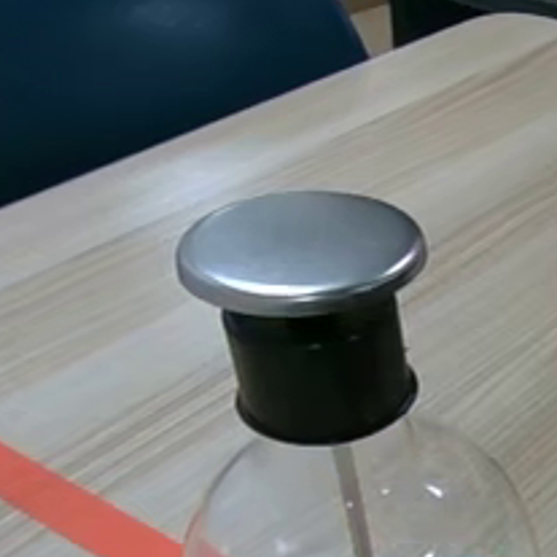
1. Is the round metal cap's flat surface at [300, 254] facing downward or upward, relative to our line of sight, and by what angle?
61 degrees up
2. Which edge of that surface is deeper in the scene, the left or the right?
left
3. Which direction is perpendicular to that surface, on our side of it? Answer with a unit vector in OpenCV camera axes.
(-0.14, -0.86, -0.50)
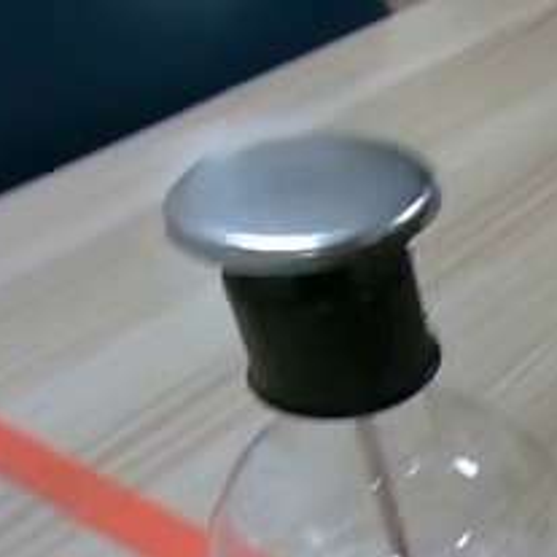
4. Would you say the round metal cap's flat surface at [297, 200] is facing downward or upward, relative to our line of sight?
up
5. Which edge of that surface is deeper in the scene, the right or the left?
left
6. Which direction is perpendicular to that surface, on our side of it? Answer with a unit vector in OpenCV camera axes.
(-0.20, -0.85, -0.49)
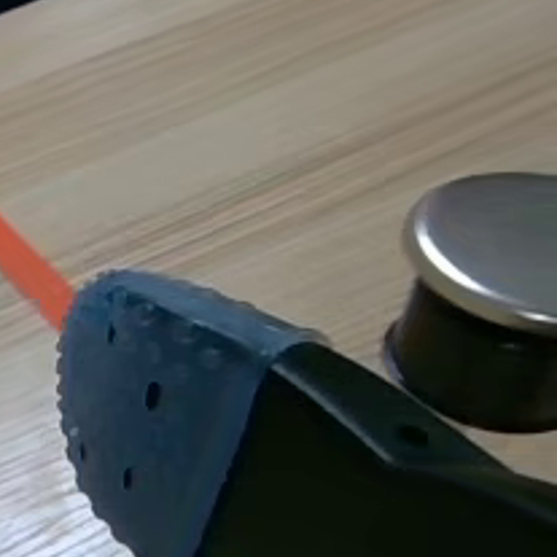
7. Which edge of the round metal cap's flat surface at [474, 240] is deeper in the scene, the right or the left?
right
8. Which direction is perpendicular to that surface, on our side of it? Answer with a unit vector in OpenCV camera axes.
(0.16, -0.71, -0.68)
